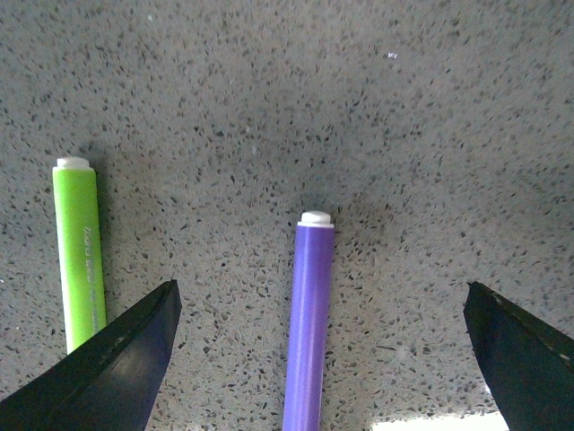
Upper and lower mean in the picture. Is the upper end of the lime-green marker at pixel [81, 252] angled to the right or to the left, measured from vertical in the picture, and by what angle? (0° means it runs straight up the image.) To the left by 5 degrees.
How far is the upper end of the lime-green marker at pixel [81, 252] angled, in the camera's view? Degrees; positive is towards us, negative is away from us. 4
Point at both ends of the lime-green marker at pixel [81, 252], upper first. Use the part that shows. [72, 157] and [89, 348]
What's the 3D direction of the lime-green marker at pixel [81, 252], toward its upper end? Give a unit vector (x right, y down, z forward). (-0.07, -1.00, -0.01)
